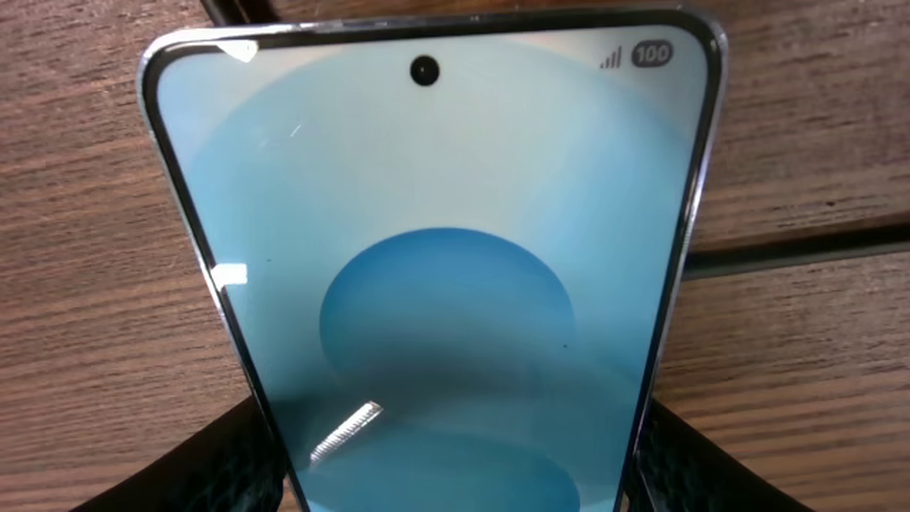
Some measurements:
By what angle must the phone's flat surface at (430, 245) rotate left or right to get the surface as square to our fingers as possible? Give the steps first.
Normal (right, down, forward): [-0.01, 0.42, -0.91]
Fingers: [0.01, -0.44, 0.90]
Result: 0°

